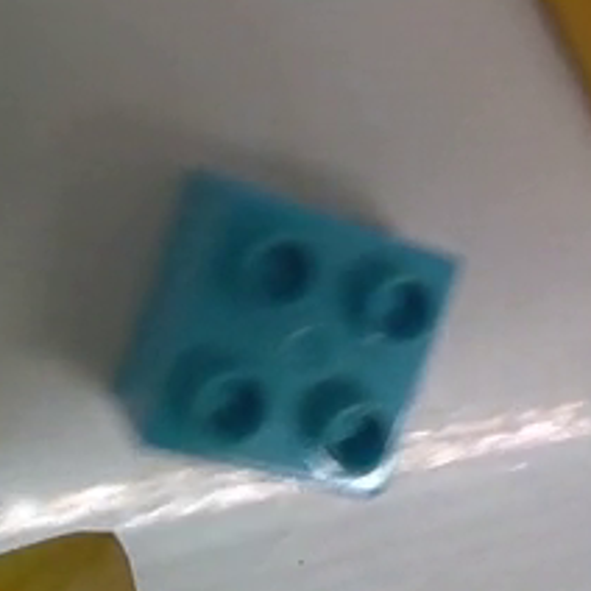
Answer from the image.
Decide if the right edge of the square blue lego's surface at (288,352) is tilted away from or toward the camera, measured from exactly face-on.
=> Away.
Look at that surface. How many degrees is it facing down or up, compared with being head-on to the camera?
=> Down by 14°.
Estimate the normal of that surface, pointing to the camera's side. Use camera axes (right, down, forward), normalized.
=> x=0.35, y=0.18, z=-0.92
